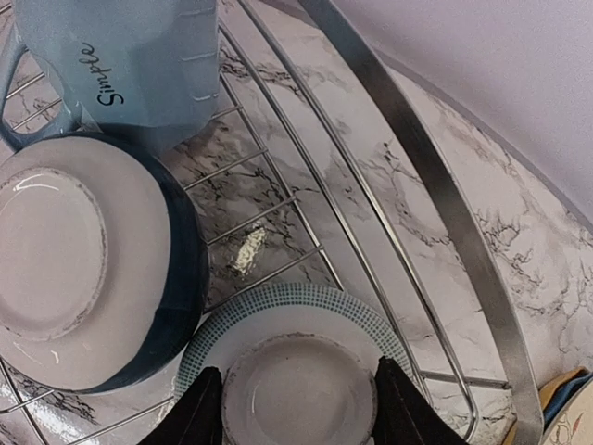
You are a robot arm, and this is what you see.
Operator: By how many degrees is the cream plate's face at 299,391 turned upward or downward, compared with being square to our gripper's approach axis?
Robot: Upward by 41 degrees
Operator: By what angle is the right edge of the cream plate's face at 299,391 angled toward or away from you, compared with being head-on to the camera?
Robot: Away from me by 5 degrees
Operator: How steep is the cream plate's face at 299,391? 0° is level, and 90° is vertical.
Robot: 9 degrees
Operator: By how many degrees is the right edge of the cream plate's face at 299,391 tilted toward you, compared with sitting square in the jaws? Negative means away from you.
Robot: -3
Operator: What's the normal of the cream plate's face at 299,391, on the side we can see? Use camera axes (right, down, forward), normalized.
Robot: (0.07, -0.26, -0.96)
